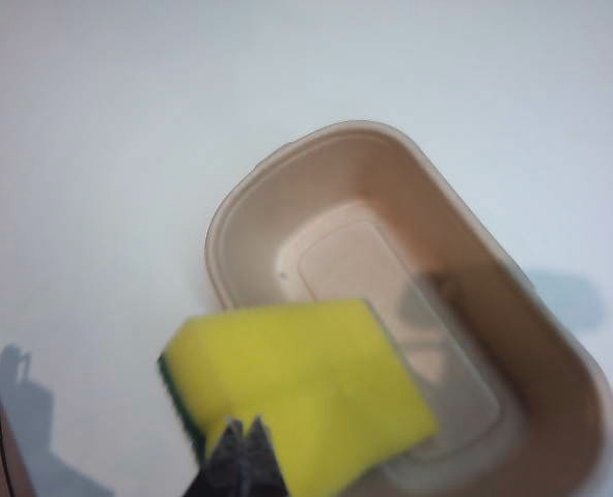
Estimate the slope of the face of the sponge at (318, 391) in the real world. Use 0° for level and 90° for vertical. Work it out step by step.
Normal (right, down, forward): (0.61, -0.57, -0.55)
Up: (-0.35, -0.30, -0.89)
Result: 63 degrees
